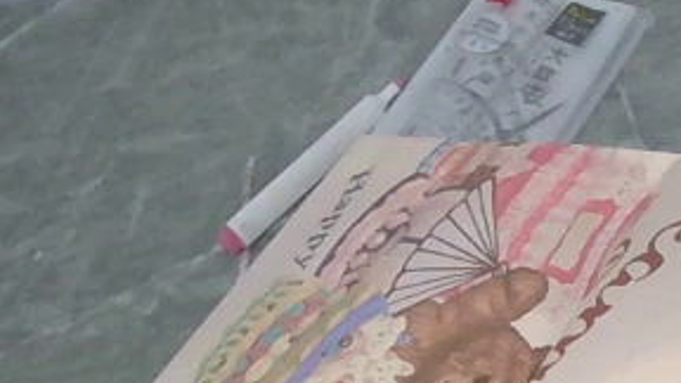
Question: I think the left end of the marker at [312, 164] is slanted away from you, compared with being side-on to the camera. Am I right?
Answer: Nope.

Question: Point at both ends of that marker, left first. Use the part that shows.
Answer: [224, 248] and [401, 79]

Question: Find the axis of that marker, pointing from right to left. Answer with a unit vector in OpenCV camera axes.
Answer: [-0.69, 0.66, -0.30]

